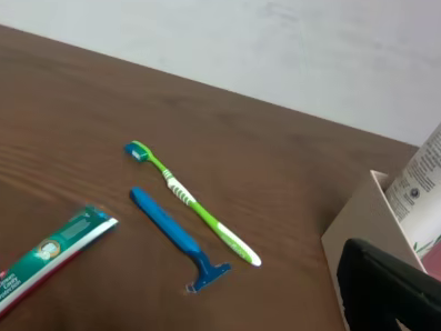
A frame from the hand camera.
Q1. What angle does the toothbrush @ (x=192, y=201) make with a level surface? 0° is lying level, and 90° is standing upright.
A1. 0°

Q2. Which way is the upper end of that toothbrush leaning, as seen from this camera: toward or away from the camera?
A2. Away from the camera

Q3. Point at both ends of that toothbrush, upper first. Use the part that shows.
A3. (x=131, y=140) and (x=257, y=267)

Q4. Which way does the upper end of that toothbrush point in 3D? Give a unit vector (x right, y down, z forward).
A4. [-0.68, -0.59, 0.43]

